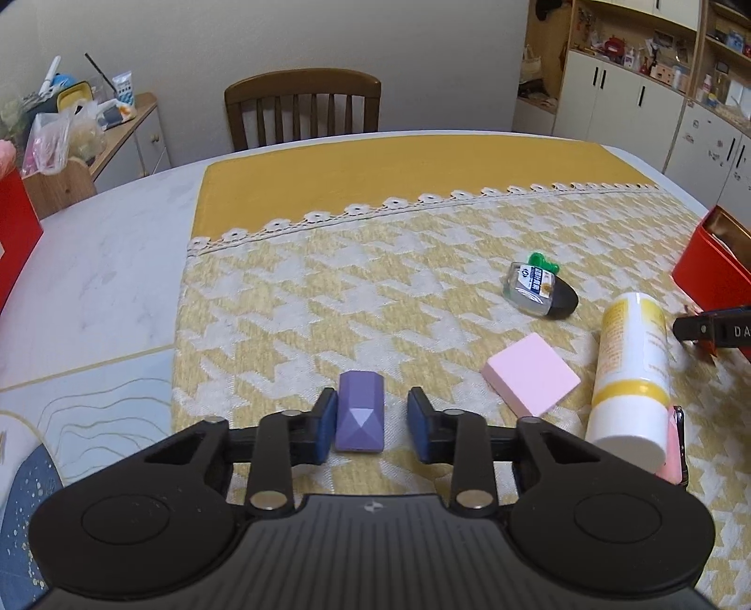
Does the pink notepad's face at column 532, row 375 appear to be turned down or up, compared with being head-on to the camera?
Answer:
up
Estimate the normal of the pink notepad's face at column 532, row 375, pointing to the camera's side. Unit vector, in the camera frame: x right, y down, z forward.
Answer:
(0.01, -0.69, -0.72)
